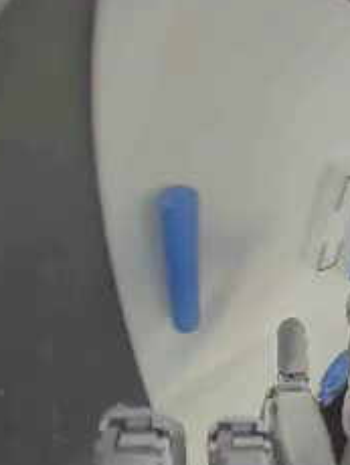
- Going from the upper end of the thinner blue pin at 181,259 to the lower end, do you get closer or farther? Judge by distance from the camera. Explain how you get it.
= Ends: lower 187,331; upper 180,186
Axis, upper to lower (right, down, forward): x=0.07, y=0.87, z=0.49
Result: Farther
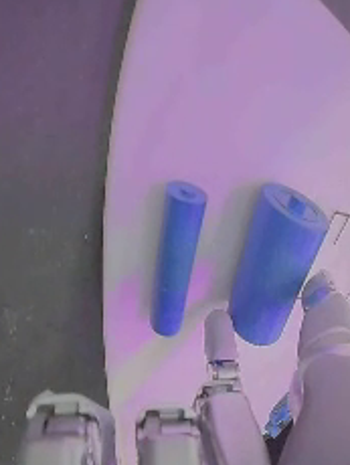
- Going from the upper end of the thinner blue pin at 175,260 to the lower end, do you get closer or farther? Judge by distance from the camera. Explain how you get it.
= Ends: lower 166,336; upper 188,183
Axis, upper to lower (right, down, forward): x=-0.15, y=0.88, z=0.45
Result: Farther
